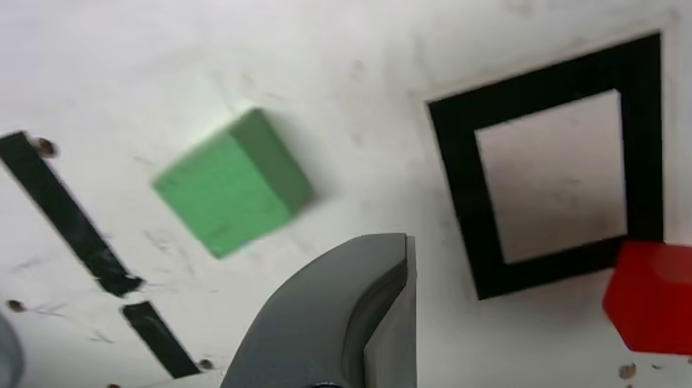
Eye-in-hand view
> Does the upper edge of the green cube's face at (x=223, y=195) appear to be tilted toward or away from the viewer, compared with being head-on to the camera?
Toward.
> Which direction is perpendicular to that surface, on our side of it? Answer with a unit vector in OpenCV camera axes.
x=-0.05, y=0.34, z=-0.94
